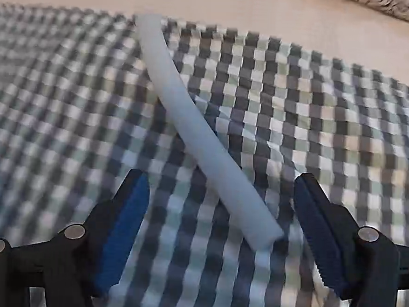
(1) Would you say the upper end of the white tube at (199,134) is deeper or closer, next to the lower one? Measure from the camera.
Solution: deeper
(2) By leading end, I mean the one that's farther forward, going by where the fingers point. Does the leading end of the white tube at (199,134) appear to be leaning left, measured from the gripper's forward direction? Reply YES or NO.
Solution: YES
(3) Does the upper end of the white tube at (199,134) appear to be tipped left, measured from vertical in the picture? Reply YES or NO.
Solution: YES
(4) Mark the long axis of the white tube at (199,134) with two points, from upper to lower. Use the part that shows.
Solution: (134,17) and (268,248)
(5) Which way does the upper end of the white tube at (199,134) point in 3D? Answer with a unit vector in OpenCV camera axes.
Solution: [-0.46, -0.81, 0.36]
